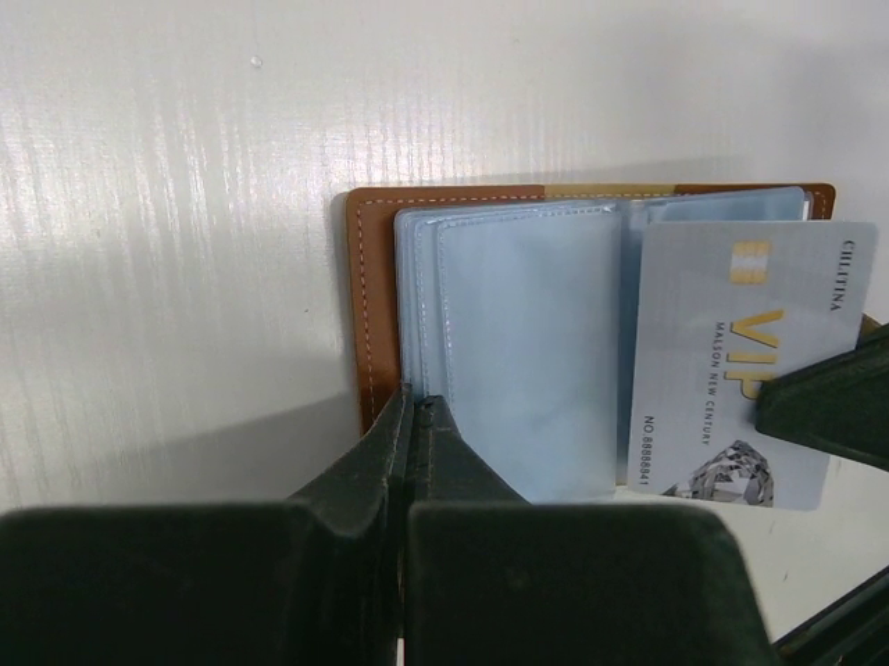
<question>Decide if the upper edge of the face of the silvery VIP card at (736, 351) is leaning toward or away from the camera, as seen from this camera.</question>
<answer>Toward</answer>
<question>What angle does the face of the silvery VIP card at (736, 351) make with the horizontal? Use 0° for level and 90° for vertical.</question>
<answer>52 deg</answer>
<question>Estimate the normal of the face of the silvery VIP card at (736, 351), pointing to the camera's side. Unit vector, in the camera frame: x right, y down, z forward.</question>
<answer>[-0.37, 0.30, -0.88]</answer>
